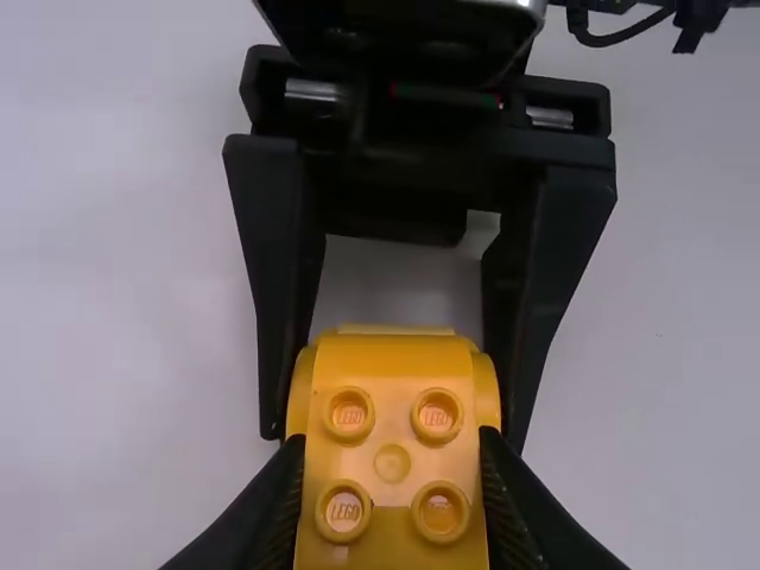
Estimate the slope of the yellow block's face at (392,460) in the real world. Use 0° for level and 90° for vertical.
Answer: 3°
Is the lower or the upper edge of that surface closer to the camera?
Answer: the lower edge
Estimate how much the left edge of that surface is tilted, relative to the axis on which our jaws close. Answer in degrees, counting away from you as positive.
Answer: -1
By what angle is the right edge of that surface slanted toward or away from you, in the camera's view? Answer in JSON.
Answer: {"direction": "away", "degrees": 1}
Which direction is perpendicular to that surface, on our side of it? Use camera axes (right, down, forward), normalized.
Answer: x=0.00, y=-0.50, z=-0.87
